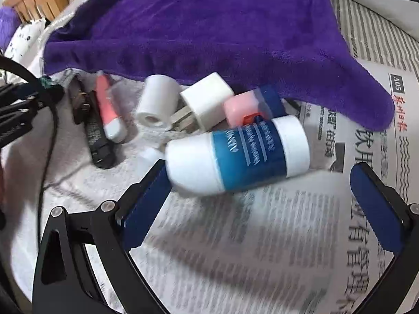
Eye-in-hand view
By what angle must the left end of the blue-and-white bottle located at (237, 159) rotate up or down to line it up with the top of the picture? turn it up by 13 degrees
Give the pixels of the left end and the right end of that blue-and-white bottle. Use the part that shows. (166, 174) and (308, 141)
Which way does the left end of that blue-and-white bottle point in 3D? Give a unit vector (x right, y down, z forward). [-0.97, 0.21, 0.11]
